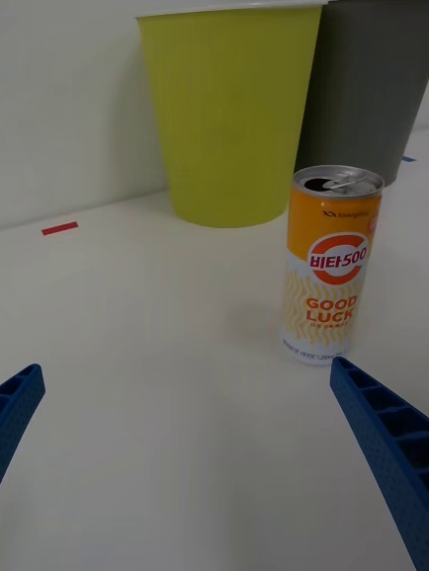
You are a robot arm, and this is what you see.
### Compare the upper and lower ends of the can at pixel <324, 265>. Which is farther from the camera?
The lower end.

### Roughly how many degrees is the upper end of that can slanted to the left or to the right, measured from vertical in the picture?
8° to the right.

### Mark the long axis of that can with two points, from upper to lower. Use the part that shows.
<338, 165> and <311, 363>

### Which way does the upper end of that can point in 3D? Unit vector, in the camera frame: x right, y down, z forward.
[-0.02, -0.84, -0.54]

